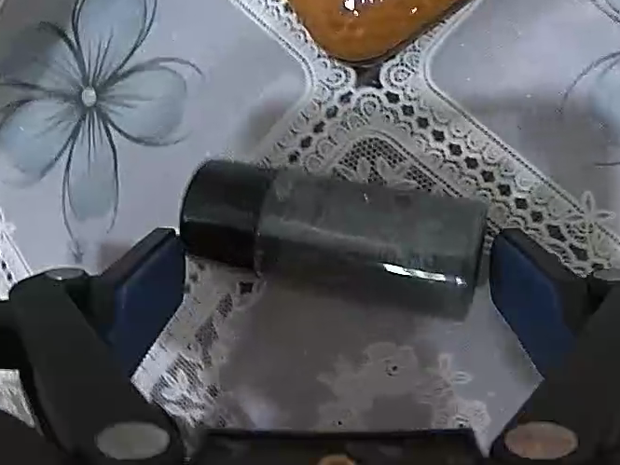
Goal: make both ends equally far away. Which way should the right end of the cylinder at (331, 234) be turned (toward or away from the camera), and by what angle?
turn it 13 degrees away from the camera

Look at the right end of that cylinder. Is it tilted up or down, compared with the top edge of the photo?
down

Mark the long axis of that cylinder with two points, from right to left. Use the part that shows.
(481, 263) and (183, 200)

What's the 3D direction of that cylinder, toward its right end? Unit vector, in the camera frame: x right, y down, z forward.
[0.95, 0.21, -0.24]

